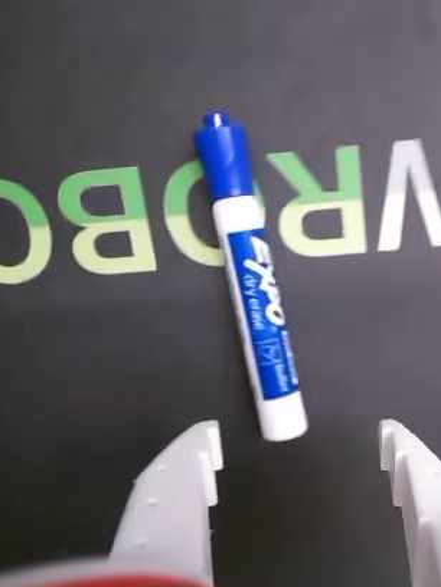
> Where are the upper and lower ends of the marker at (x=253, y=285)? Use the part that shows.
(x=213, y=113) and (x=288, y=439)
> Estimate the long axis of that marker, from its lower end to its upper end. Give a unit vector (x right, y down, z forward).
(-0.22, -0.97, -0.07)
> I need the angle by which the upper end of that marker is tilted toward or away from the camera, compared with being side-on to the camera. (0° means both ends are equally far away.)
Toward by 4°
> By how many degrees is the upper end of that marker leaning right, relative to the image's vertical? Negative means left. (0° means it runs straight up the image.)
-13
